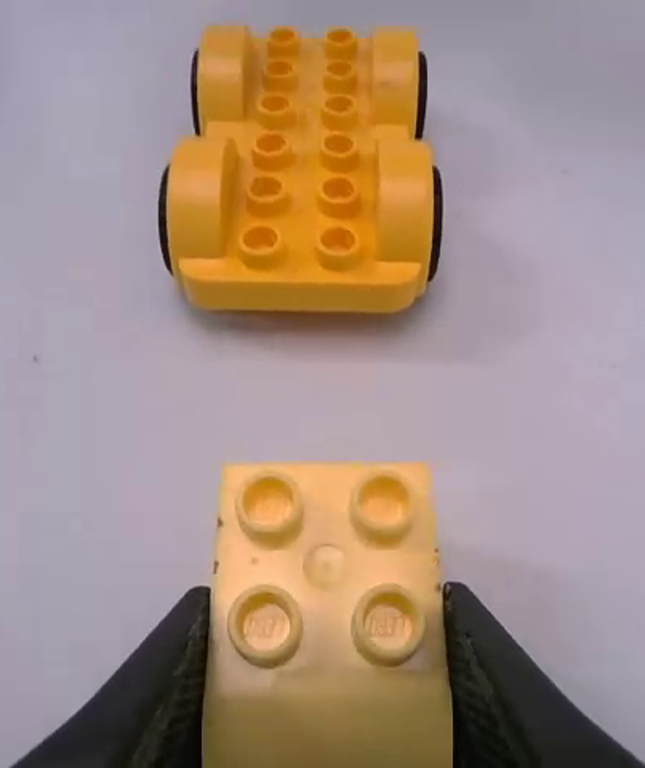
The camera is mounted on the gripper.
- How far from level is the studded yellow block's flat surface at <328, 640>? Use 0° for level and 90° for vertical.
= 7°.
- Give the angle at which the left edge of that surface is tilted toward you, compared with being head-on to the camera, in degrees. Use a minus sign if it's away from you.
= 1
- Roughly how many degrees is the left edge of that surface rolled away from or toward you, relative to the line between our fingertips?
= Toward by 2°.
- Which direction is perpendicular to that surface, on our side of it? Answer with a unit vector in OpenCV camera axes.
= [0.02, -0.45, -0.89]
